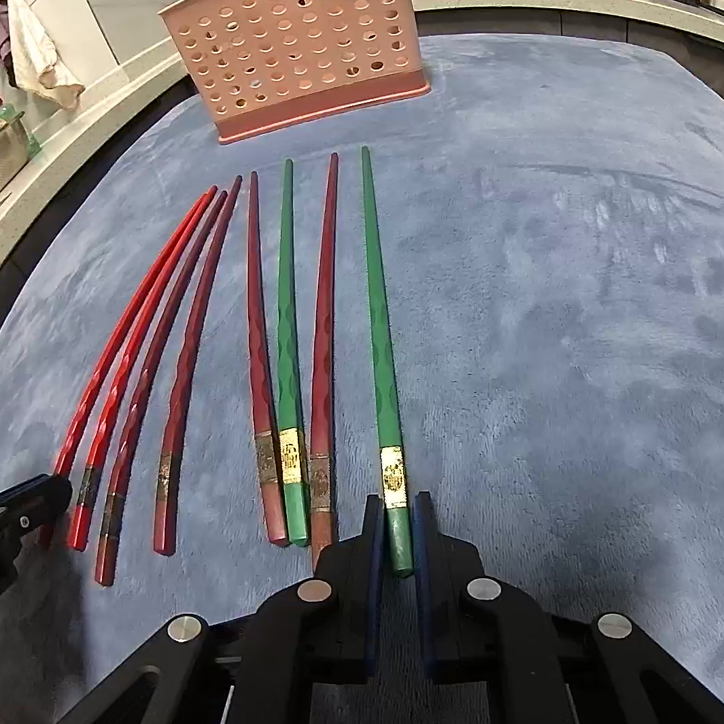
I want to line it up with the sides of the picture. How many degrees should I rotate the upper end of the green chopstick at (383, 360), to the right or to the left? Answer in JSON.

{"turn": "right", "degrees": 5}

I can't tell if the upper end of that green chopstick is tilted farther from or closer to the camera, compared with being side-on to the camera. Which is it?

farther

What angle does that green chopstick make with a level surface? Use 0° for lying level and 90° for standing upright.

1 degree

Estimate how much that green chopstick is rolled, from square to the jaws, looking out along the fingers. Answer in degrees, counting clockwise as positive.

-8

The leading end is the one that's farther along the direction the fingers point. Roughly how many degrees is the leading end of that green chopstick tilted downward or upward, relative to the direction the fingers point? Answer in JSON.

{"direction": "up", "degrees": 46}

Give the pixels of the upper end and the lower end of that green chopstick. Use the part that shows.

(364, 146) and (404, 576)

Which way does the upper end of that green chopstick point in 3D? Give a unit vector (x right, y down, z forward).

x=-0.05, y=-0.82, z=0.58

